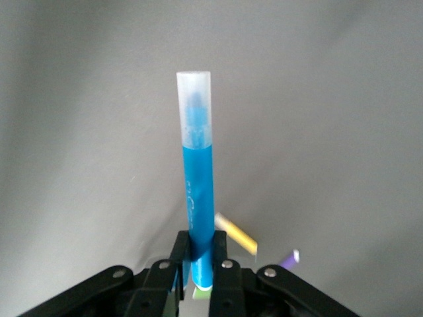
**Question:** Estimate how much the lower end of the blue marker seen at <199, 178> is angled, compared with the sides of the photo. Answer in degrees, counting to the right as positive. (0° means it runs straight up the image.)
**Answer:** 2

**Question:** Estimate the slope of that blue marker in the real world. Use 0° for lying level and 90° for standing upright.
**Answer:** 10°

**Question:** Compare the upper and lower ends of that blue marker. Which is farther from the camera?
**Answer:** lower

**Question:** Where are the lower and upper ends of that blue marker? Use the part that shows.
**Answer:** <204, 290> and <194, 71>

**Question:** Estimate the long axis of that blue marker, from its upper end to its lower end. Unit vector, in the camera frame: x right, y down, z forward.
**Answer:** (0.02, 0.93, 0.38)

